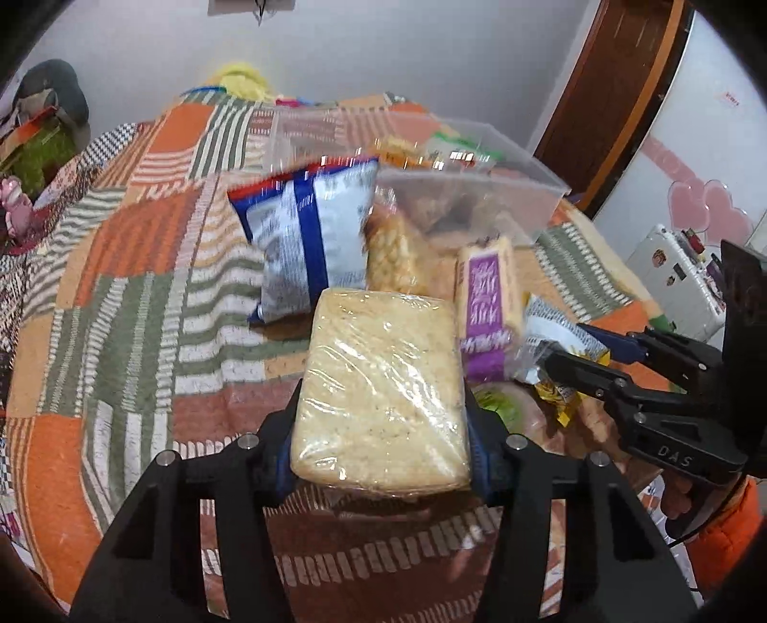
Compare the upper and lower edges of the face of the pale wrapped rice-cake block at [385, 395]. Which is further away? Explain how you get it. Normal (right, down, forward): (0.11, -0.62, -0.78)
Result: Upper
